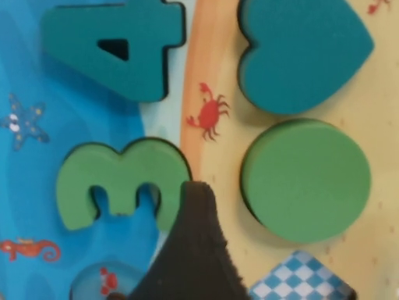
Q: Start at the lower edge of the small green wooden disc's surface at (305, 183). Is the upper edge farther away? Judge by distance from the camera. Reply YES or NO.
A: NO
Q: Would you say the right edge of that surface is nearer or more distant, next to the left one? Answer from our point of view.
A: More distant
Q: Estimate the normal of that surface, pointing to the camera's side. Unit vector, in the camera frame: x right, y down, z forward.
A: x=0.08, y=0.25, z=-0.96
